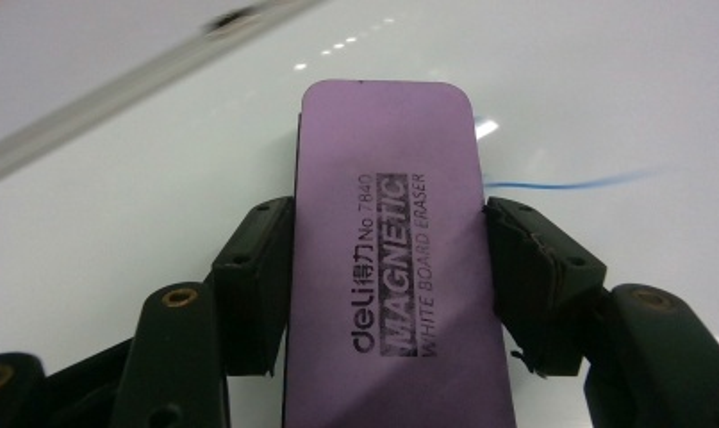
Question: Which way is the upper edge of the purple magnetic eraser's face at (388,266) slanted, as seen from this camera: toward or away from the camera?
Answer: away from the camera

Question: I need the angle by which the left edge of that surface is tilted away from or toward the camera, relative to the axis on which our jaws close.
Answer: toward the camera by 2°

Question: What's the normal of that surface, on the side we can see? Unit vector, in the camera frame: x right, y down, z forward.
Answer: (0.04, -0.40, -0.92)

